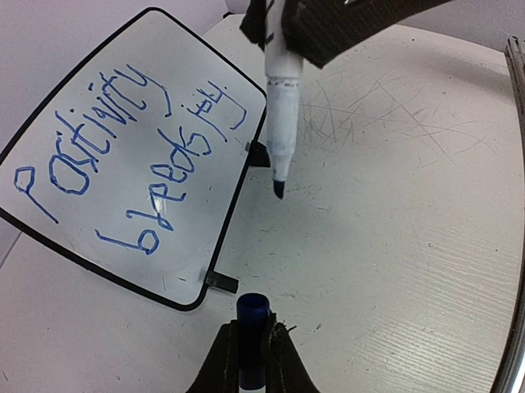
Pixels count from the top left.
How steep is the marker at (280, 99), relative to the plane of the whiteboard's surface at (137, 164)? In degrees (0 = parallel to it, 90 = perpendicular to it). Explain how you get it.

Ends: upper (275, 0); lower (282, 198)
Axis, lower to upper (right, down, forward): [-0.04, -0.86, -0.52]
Other normal: [0.66, -0.25, -0.71]
Result: 33°

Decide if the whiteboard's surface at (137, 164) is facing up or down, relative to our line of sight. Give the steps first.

Normal (right, down, forward): [0.66, -0.25, -0.71]
Result: Up

